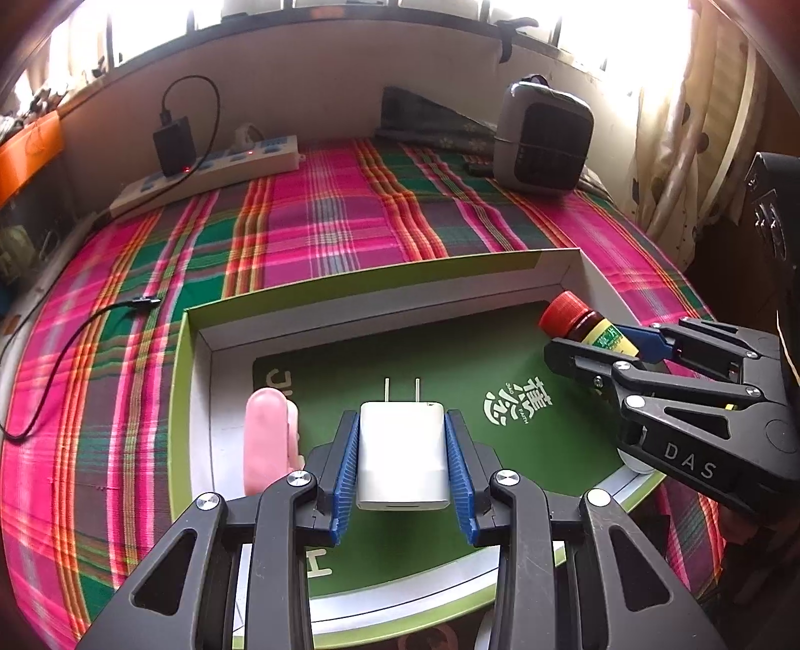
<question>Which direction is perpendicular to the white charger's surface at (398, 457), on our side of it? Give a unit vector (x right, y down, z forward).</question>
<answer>x=0.09, y=-0.64, z=-0.77</answer>
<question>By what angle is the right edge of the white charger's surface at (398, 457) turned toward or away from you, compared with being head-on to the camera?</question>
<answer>away by 5 deg</answer>
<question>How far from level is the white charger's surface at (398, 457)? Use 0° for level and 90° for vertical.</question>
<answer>0 deg</answer>
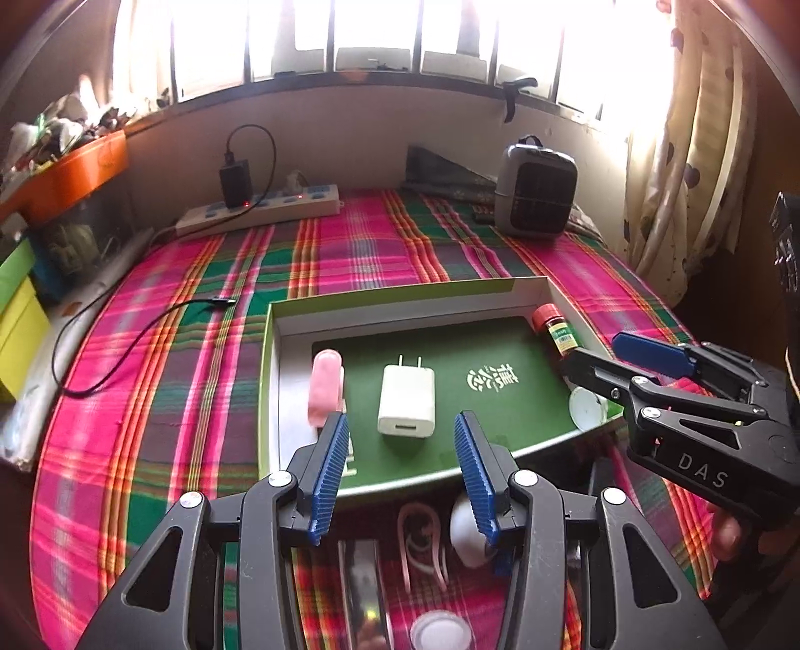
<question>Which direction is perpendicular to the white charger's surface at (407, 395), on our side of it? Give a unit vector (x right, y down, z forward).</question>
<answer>x=0.07, y=-0.74, z=-0.67</answer>
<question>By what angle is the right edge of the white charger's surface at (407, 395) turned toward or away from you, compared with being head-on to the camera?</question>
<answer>away by 6 deg</answer>
